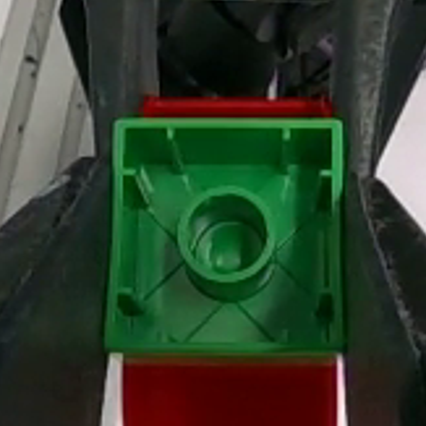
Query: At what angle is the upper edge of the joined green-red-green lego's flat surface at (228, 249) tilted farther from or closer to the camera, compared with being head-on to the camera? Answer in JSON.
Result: {"direction": "farther", "degrees": 10}
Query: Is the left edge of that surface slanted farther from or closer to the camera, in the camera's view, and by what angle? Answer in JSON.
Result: {"direction": "farther", "degrees": 1}
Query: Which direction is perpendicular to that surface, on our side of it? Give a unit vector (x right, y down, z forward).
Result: [-0.04, -0.20, -0.98]
